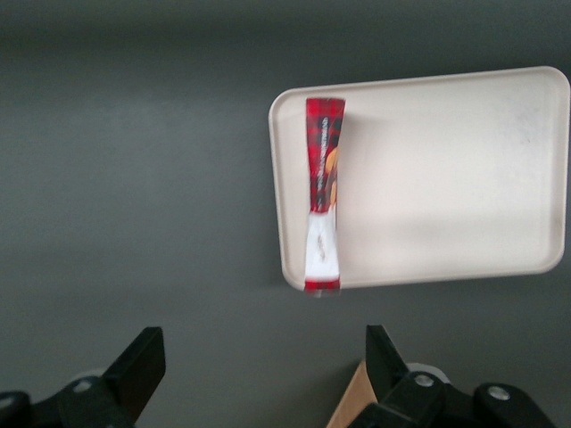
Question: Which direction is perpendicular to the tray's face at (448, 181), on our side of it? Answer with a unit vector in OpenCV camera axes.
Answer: [-0.04, 0.14, -0.99]

